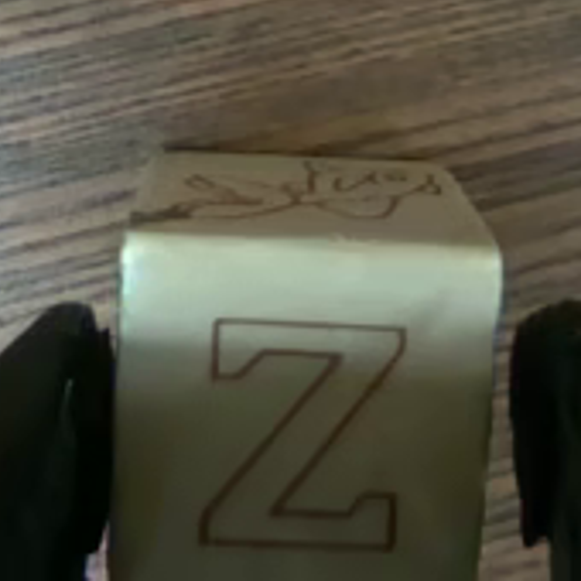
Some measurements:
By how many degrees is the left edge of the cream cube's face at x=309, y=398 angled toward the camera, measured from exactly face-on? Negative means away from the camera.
4
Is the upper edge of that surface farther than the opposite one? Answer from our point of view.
Nope
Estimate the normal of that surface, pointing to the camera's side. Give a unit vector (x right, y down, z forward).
x=0.04, y=0.38, z=-0.93
